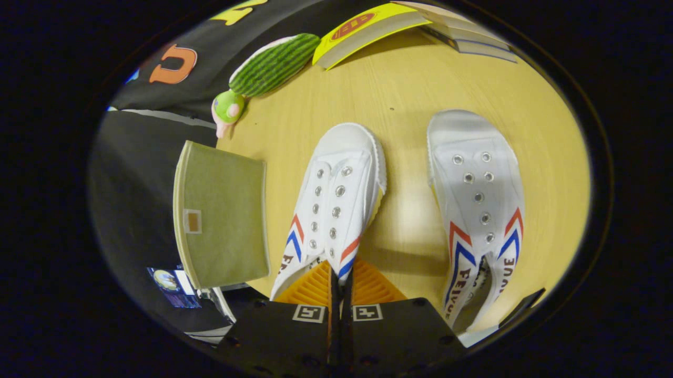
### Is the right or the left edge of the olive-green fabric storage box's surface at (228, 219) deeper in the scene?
The right edge.

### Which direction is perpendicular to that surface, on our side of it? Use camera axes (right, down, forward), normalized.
x=0.85, y=-0.09, z=-0.52

